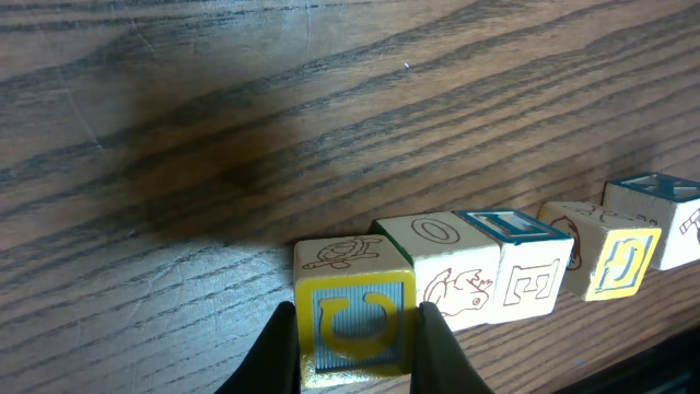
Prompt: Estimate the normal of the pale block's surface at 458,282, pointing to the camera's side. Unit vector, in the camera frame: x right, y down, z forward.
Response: [0.30, 0.29, -0.91]

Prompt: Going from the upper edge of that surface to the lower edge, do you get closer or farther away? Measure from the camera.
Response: Farther away

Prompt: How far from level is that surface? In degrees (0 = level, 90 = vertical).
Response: 2 deg

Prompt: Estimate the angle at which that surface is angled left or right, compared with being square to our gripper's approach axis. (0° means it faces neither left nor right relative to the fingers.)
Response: Right by 18 deg

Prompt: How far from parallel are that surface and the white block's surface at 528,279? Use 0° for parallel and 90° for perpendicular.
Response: 1 deg

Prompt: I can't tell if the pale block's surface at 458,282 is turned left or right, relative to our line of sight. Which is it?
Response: Right

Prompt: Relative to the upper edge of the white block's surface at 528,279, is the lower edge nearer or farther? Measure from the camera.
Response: Farther

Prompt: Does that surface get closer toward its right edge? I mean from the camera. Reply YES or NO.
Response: NO

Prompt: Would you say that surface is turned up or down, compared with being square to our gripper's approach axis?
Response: Up

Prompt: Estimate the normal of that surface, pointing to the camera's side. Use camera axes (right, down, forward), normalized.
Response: [0.31, 0.29, -0.90]

